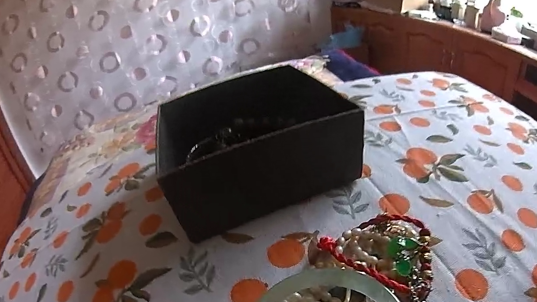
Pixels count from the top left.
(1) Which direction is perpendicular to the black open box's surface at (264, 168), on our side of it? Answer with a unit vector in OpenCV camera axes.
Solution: (0.32, 0.48, -0.82)
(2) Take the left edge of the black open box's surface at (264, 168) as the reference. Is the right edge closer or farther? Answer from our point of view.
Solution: Farther
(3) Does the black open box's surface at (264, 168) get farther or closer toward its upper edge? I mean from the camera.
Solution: Closer
